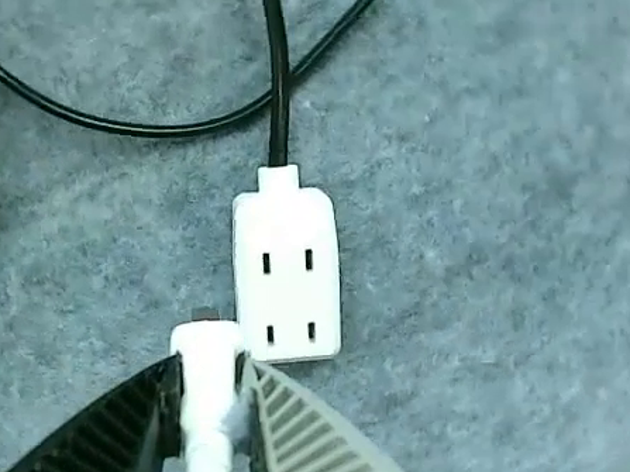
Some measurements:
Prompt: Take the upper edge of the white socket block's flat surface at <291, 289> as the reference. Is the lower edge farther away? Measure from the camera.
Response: yes

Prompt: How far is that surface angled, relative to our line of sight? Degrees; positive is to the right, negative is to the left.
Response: 7

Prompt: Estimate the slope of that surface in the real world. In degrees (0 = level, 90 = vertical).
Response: 1 degree

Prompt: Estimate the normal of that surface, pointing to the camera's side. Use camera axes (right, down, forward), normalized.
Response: (0.15, 0.16, -0.97)

